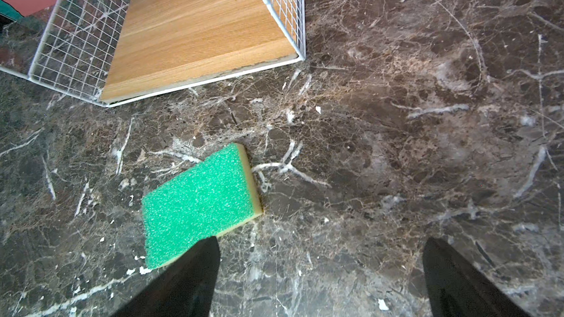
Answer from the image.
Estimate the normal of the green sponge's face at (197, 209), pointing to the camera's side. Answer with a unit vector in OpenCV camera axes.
(-0.41, -0.15, -0.90)
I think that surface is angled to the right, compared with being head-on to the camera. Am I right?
no
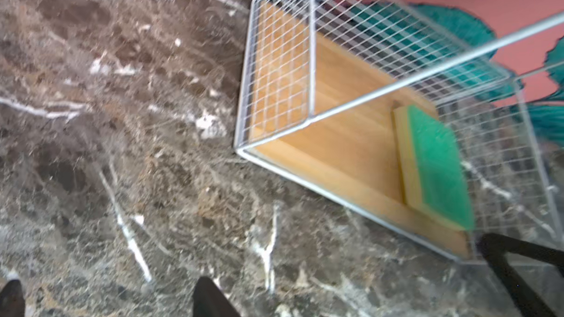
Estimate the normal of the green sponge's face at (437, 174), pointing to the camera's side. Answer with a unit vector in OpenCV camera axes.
(0.69, -0.28, -0.67)
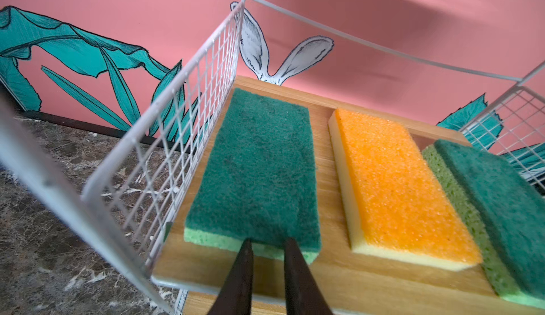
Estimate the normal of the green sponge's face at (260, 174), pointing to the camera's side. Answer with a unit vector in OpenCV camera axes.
(0.19, -0.62, -0.76)
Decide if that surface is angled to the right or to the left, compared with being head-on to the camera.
right
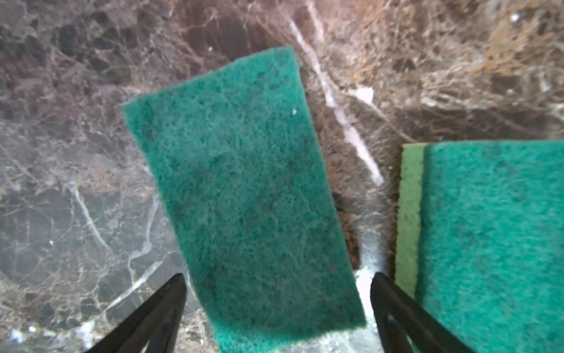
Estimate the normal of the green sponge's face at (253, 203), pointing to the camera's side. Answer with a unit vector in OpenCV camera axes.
(0.00, 0.16, -0.99)
